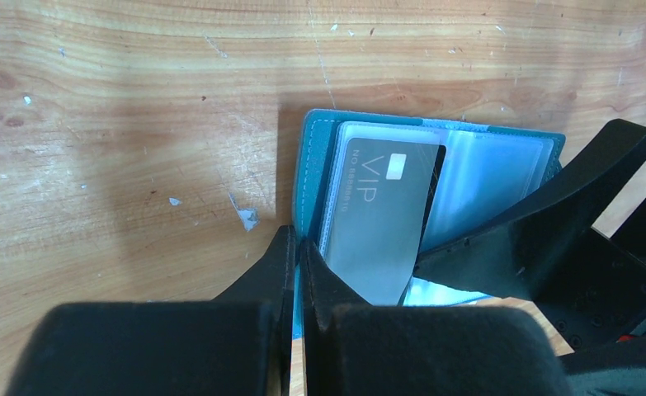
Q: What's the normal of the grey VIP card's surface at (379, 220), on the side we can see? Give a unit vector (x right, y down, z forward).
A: x=0.42, y=0.30, z=-0.85
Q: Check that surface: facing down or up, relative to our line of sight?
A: Down
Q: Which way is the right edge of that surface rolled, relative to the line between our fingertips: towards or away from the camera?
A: Away
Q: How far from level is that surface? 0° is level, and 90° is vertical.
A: 5°
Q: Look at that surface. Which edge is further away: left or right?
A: The right edge
